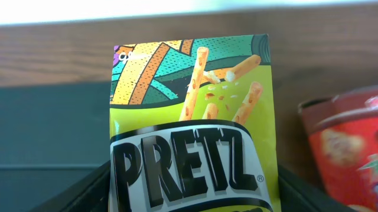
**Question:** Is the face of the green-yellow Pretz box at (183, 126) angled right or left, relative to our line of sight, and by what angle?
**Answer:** 5 degrees left

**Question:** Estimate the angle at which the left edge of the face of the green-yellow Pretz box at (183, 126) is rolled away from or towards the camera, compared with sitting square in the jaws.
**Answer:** 3 degrees away from the camera

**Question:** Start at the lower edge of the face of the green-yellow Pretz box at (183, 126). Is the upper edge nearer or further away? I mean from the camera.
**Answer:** Further away

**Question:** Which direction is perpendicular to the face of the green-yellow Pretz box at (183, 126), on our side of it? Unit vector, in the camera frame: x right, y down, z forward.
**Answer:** (-0.05, -0.32, -0.95)

